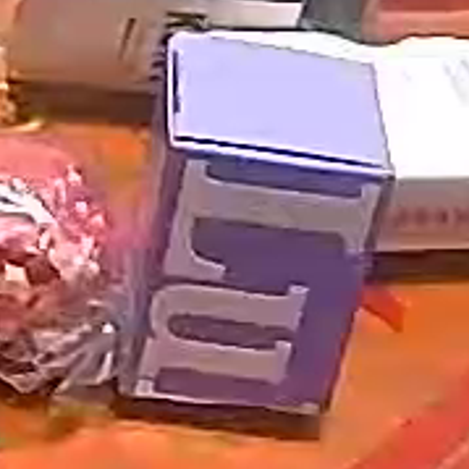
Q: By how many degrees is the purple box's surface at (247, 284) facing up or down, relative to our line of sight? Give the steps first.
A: Normal (right, down, forward): [0.04, 0.55, -0.84]
Result: Down by 35°.
